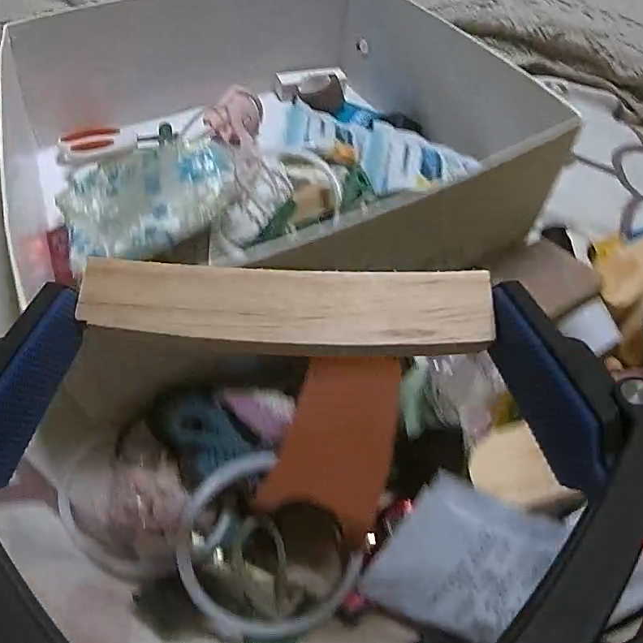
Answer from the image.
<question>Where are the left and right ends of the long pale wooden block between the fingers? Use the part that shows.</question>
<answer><79, 287> and <494, 316></answer>
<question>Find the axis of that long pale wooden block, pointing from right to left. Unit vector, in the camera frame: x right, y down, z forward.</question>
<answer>(-1.00, -0.06, -0.02)</answer>
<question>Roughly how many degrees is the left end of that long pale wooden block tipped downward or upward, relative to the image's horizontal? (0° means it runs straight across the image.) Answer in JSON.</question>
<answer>{"direction": "up", "degrees": 4}</answer>
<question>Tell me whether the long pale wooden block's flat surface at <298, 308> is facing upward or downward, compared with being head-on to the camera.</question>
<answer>up</answer>
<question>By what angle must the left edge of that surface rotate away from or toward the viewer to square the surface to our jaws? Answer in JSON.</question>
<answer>{"turn": "toward", "degrees": 4}</answer>
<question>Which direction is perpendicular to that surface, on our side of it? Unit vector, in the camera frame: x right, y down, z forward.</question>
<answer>(0.03, -0.23, -0.97)</answer>
